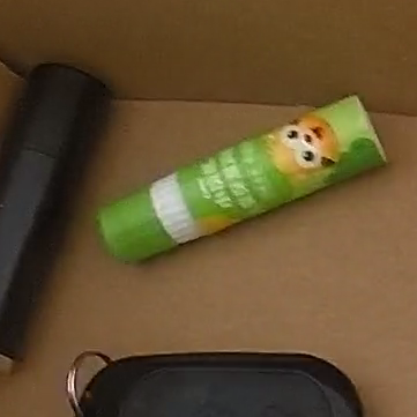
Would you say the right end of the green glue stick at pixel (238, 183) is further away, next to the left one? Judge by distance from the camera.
nope
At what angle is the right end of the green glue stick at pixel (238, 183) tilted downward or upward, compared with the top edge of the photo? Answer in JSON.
{"direction": "up", "degrees": 23}
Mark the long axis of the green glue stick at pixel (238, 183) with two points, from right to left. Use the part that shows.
(375, 127) and (102, 244)
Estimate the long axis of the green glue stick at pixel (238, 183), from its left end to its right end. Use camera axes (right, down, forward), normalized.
x=0.89, y=-0.40, z=-0.24
